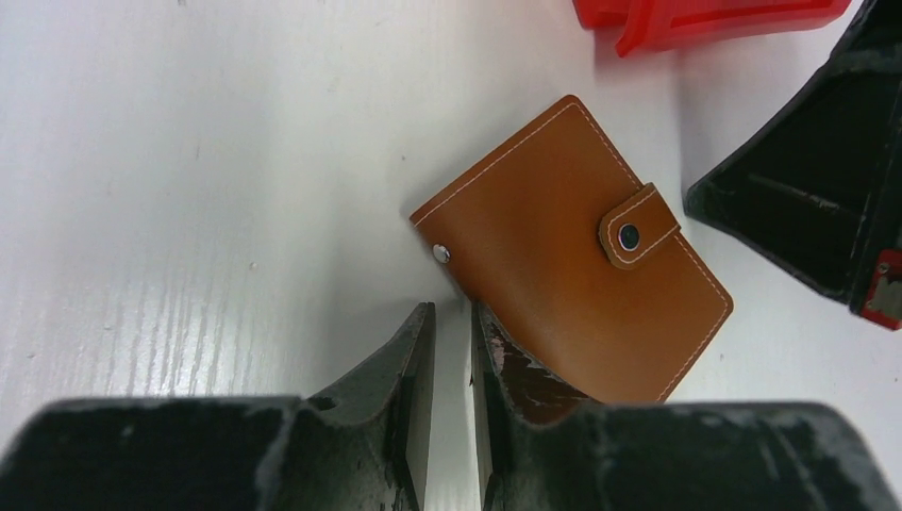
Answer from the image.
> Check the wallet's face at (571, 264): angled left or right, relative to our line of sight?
Right.
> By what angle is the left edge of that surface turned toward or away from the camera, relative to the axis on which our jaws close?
Toward the camera by 14 degrees.
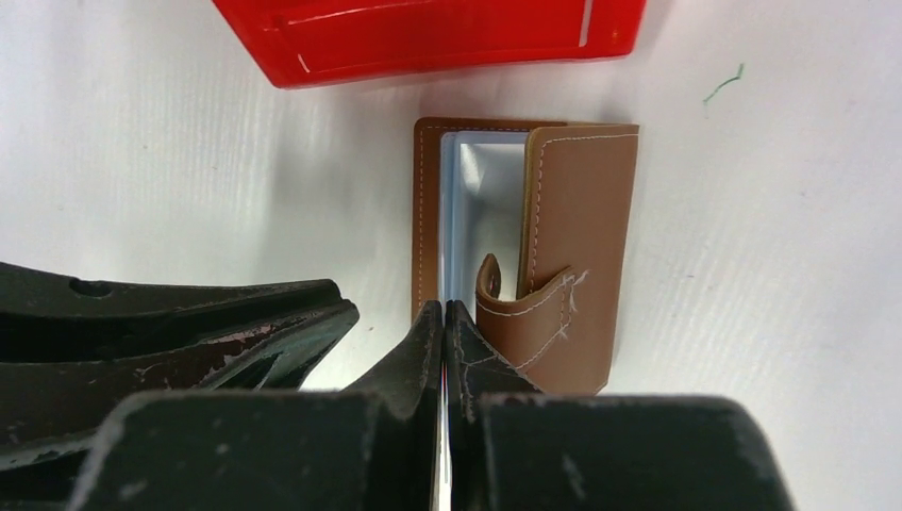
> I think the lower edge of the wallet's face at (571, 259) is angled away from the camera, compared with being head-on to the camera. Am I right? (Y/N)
Y
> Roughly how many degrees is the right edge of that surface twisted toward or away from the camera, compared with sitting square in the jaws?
Away from the camera by 49 degrees.
